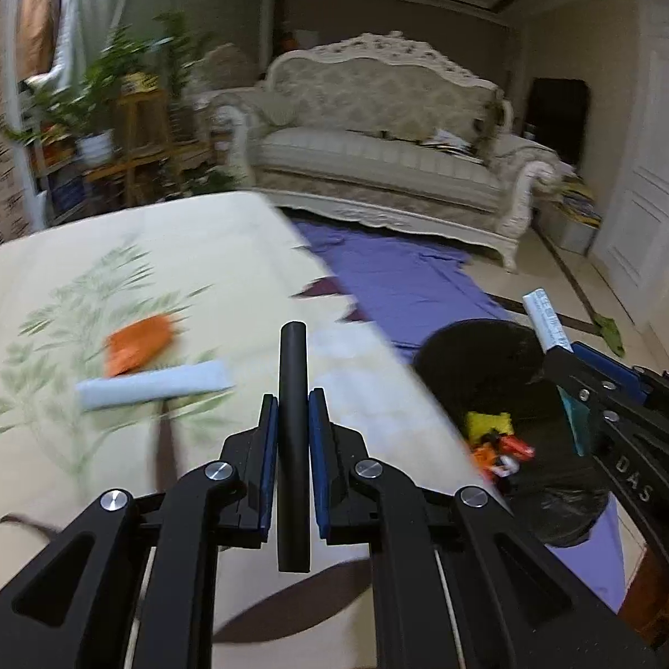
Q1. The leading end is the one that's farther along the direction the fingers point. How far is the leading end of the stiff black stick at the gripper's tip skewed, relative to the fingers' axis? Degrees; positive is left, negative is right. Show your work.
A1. Ends: upper (295,321); lower (292,573)
Axis, lower to upper (right, down, forward): x=-0.06, y=-0.81, z=0.58
Fingers: x=-0.13, y=-0.31, z=0.94
Result: -1

